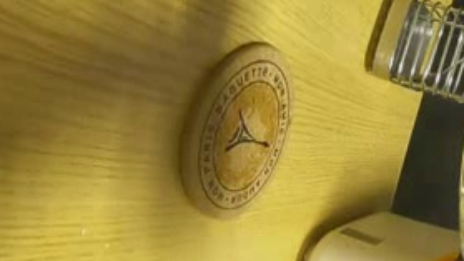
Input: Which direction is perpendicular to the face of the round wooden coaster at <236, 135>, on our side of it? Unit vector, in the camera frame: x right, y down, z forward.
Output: [0.82, 0.23, -0.53]
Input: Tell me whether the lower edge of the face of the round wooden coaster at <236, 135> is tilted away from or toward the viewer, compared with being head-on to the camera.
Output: away from the viewer
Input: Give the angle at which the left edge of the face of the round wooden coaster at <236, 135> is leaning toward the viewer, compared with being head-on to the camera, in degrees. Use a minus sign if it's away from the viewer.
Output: 58
